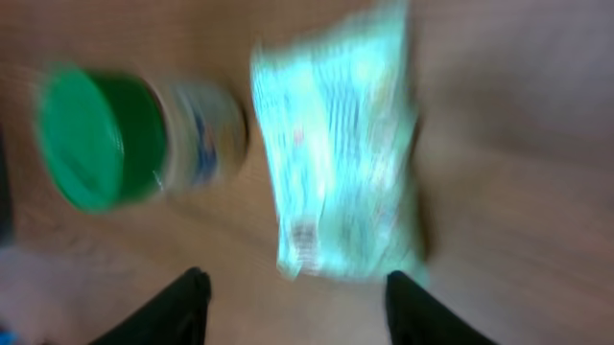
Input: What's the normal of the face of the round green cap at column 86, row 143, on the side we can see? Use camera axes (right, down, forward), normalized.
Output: x=-0.42, y=0.18, z=-0.89
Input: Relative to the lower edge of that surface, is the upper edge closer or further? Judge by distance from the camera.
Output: Closer
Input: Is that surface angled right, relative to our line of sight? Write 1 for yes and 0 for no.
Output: 0
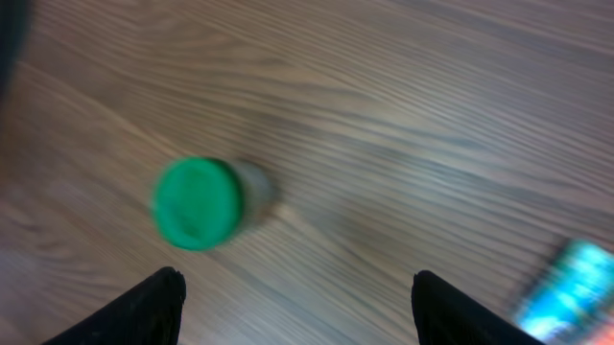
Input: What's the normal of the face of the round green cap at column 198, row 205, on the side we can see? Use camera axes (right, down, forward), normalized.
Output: x=-0.20, y=-0.03, z=-0.98
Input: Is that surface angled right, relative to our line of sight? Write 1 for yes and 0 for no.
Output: 0
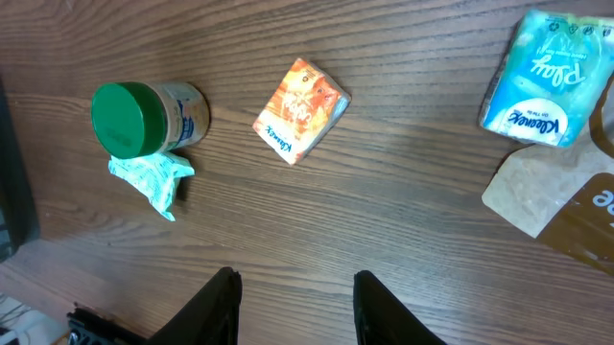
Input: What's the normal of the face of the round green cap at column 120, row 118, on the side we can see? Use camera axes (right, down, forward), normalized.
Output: x=-0.33, y=0.25, z=-0.91
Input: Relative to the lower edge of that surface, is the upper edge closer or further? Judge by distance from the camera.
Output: Closer
